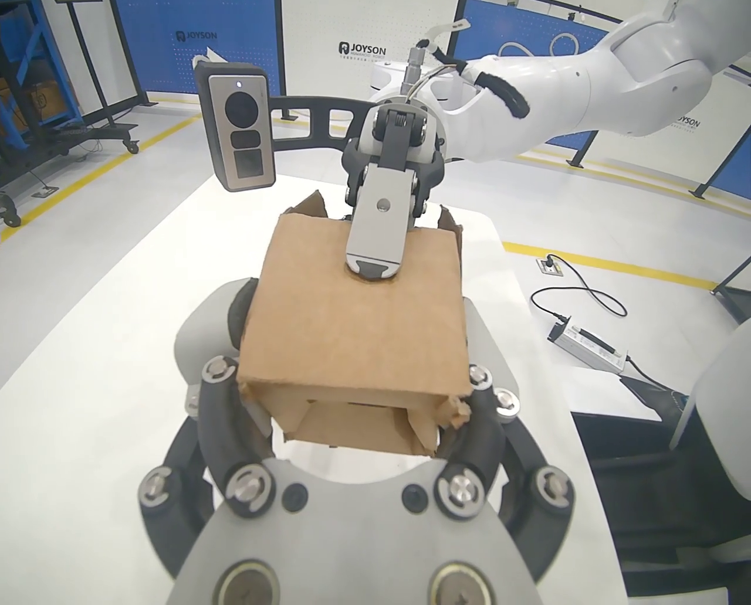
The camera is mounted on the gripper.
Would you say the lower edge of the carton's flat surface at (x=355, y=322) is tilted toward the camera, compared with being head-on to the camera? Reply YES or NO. YES
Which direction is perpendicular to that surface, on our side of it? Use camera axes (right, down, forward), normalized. [0.05, -0.54, -0.84]
